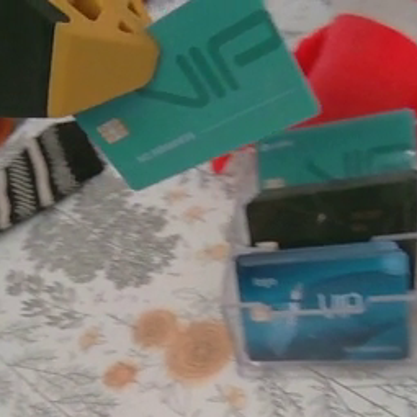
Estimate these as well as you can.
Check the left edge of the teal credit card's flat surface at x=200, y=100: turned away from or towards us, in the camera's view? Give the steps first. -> Normal (right, down, forward): [-0.14, 0.62, -0.78]
Result: away
